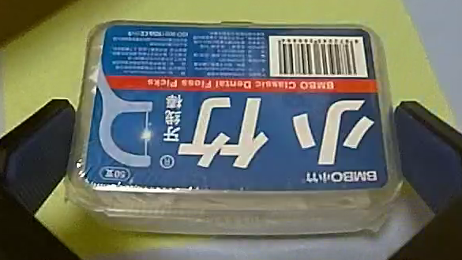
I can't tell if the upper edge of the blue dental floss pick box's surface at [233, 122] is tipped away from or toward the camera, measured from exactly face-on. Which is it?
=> Away from the camera.
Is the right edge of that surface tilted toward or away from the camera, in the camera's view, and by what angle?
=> 1 degree away from the camera.
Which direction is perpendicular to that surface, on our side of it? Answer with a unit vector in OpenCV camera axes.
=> (0.01, -0.36, -0.93)
